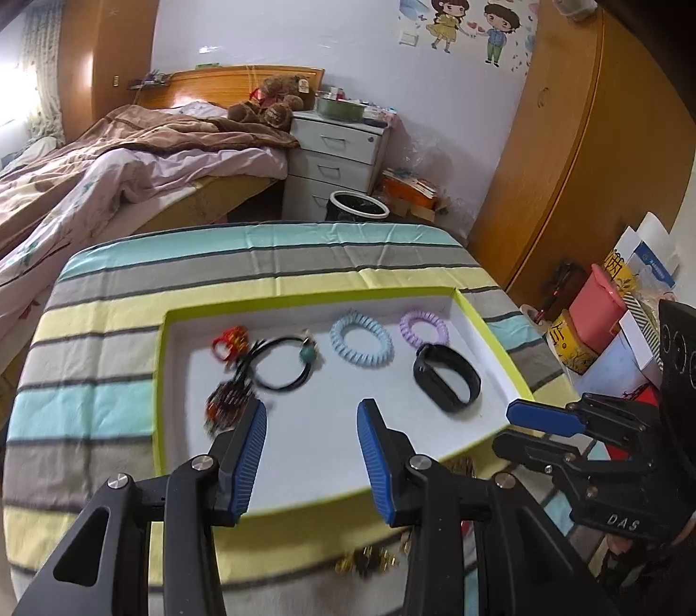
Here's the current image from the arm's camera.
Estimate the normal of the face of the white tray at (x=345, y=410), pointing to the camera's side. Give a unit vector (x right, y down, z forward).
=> x=0.23, y=-0.71, z=-0.66
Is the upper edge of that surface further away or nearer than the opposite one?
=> further away
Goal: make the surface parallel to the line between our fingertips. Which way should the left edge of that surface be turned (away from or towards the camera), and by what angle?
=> turn it 8° away from the camera
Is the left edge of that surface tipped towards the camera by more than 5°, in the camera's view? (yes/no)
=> yes
